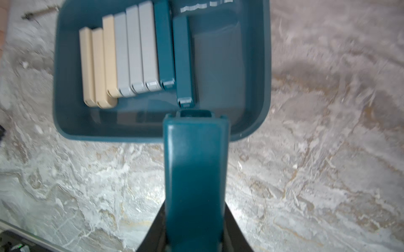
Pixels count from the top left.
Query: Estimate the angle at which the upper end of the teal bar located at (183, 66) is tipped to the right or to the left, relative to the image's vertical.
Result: 3 degrees left
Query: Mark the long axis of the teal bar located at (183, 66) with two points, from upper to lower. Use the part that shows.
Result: (180, 16) and (186, 108)
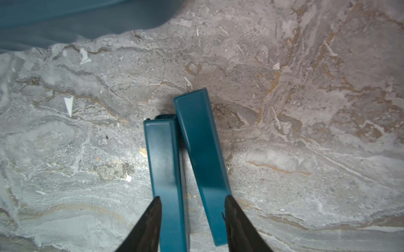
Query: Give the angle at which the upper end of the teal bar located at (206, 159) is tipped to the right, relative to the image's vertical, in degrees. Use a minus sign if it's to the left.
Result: -12
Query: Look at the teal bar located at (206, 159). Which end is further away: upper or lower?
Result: lower
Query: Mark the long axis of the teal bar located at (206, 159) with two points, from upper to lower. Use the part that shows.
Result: (191, 91) and (224, 244)
